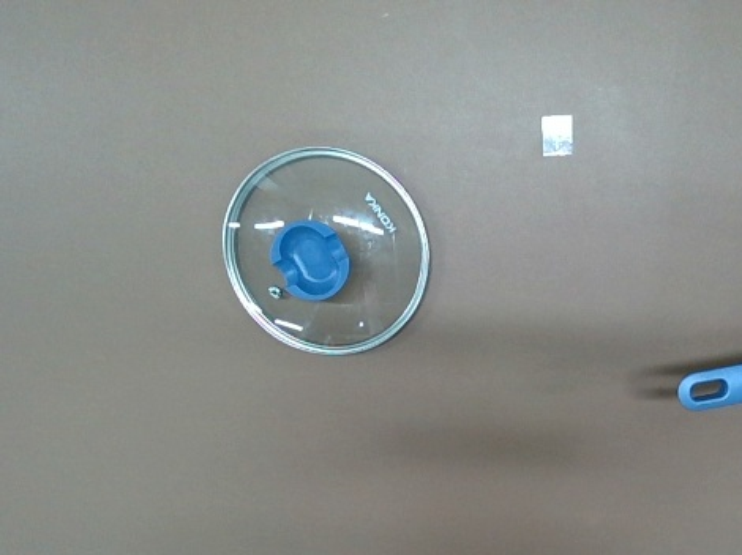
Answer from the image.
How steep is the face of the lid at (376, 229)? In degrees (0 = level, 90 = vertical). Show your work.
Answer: Normal (right, down, forward): x=-0.21, y=0.10, z=-0.97
Up: x=-0.21, y=0.11, z=-0.97
Result: 0 degrees
